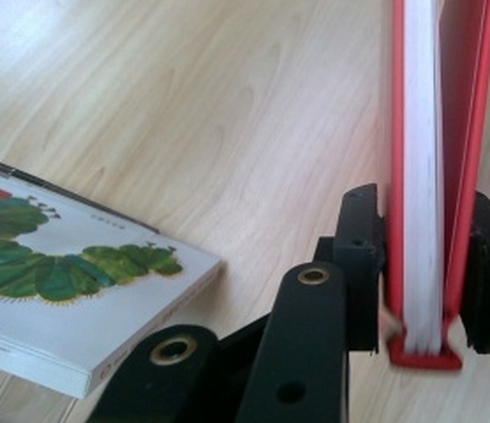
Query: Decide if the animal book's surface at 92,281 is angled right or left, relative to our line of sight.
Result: right
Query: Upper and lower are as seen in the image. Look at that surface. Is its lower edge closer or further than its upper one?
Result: closer
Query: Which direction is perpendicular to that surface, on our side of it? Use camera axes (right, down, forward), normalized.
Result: x=0.28, y=-0.90, z=-0.34
